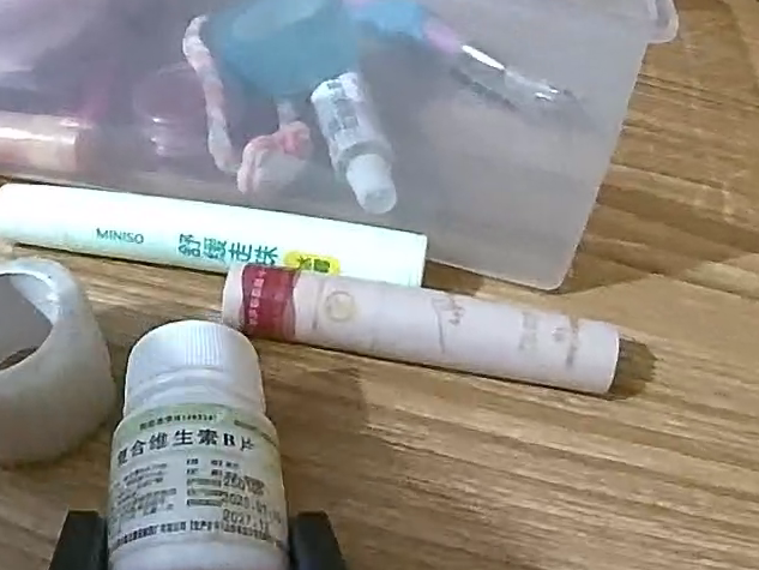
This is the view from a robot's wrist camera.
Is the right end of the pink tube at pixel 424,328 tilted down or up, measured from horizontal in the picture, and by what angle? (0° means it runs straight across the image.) 11° down
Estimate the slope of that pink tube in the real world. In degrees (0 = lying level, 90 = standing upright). 1°
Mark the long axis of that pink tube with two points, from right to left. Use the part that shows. 623,368 and 222,291
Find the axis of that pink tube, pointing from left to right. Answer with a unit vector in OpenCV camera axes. [0.98, 0.17, -0.06]
